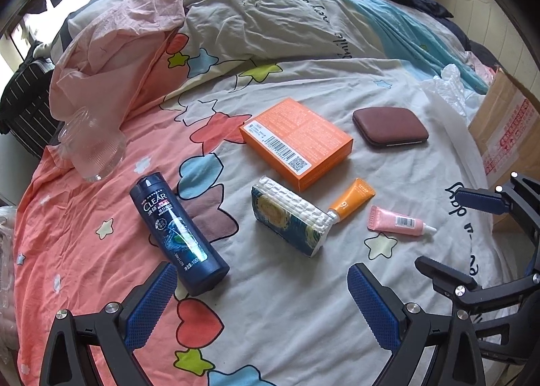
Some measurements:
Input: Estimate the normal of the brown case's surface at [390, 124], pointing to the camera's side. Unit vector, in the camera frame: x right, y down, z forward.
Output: x=-0.08, y=-0.46, z=-0.88
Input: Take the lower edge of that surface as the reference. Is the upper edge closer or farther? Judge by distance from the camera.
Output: farther
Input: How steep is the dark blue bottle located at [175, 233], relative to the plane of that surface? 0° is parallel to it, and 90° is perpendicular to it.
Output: 0 deg
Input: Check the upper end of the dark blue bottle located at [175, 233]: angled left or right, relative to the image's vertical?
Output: left
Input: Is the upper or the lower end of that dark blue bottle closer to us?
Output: the lower end
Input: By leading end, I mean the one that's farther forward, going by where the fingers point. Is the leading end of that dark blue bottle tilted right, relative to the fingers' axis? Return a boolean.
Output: false
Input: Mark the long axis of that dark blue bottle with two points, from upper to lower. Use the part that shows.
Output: [143, 177] and [213, 287]
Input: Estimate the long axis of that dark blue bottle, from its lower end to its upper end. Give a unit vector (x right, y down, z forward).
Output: x=-0.67, y=-0.64, z=0.38
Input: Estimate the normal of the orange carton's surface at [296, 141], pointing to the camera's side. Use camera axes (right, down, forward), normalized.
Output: x=-0.16, y=-0.48, z=-0.86
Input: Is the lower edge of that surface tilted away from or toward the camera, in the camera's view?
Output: toward the camera
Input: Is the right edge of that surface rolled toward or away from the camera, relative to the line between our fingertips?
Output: toward the camera
